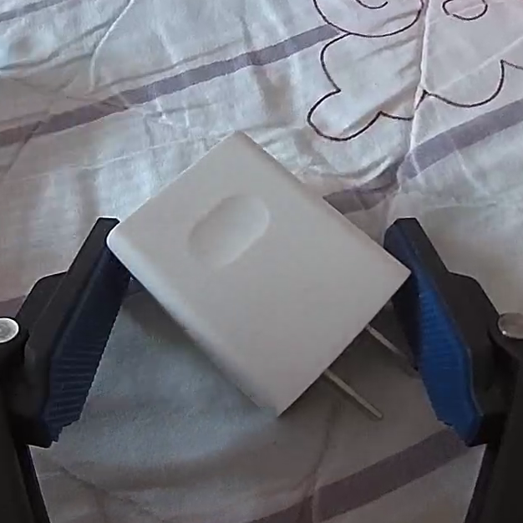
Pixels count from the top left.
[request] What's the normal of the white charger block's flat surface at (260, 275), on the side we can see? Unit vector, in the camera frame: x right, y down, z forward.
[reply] x=-0.01, y=-0.30, z=-0.95
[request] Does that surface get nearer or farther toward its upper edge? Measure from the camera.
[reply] Farther
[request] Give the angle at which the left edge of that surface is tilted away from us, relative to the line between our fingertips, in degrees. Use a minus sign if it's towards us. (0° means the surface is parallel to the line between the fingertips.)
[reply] 1
